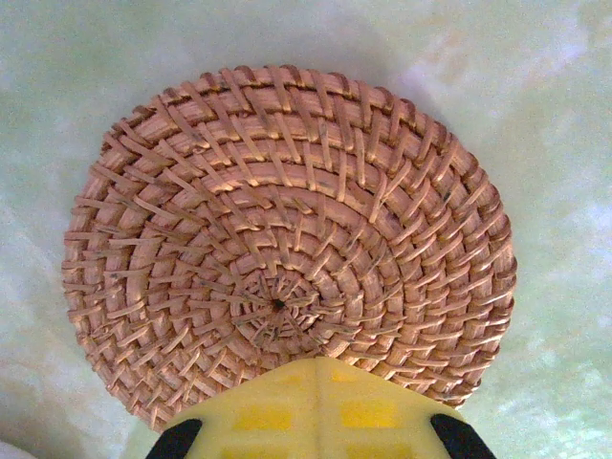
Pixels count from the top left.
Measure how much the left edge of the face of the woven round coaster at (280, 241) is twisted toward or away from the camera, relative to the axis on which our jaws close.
1° away from the camera
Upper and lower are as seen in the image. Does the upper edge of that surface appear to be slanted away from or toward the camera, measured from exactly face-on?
toward the camera
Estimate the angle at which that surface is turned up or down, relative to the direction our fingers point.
7° up
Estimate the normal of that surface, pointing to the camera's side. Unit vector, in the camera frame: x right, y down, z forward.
[-0.04, 0.30, -0.95]
